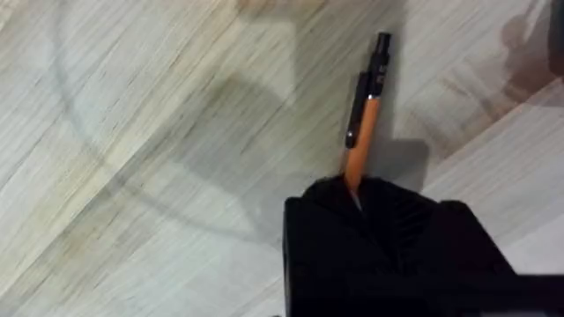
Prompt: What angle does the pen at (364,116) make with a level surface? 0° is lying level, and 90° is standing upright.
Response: 4°

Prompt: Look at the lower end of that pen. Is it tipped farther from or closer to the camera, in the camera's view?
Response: Farther

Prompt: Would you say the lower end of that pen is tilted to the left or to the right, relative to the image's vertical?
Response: Left

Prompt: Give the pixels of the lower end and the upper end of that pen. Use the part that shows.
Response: (348,192) and (383,32)

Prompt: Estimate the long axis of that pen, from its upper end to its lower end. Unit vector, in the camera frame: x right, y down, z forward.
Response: (-0.12, 0.93, 0.34)

